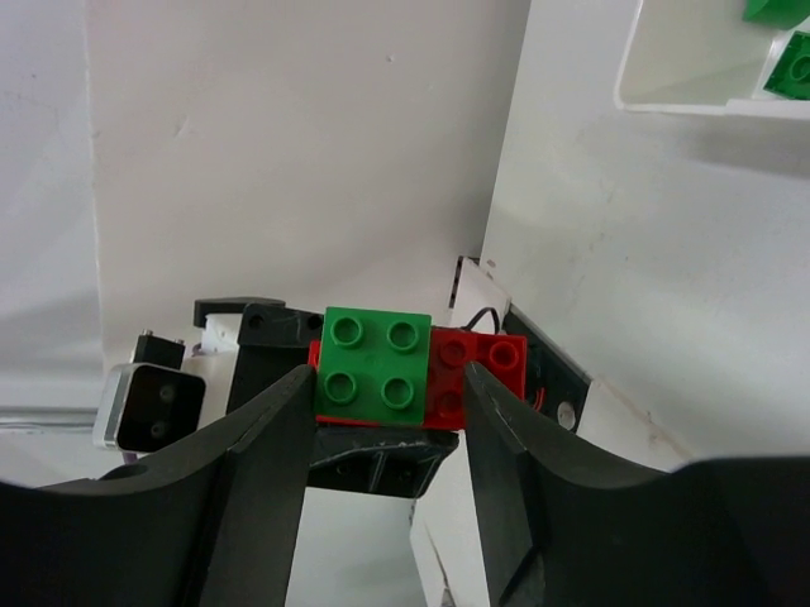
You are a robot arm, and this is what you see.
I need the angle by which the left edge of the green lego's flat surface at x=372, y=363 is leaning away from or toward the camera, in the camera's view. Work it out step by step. Normal (right, down, forward): x=-0.01, y=-0.17, z=-0.99
Result: away from the camera by 4 degrees
